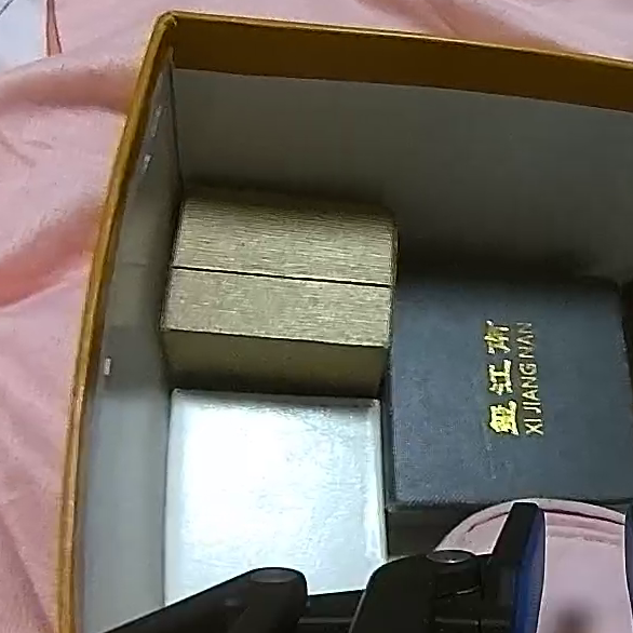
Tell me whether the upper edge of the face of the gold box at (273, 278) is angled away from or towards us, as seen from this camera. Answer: Away.
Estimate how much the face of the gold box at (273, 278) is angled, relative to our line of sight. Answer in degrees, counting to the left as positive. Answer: -2
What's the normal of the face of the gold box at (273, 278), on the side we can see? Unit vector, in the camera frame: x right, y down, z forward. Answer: [0.08, -0.42, -0.90]
